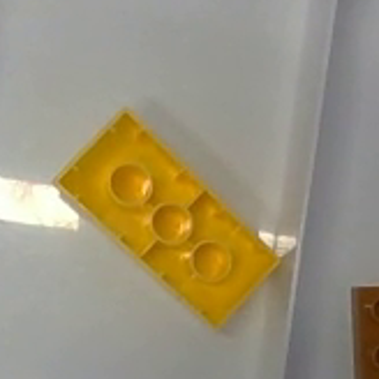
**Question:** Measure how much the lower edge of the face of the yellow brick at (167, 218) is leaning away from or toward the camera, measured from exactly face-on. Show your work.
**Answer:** Normal (right, down, forward): [0.06, -0.11, -0.99]
Result: 5° toward the camera

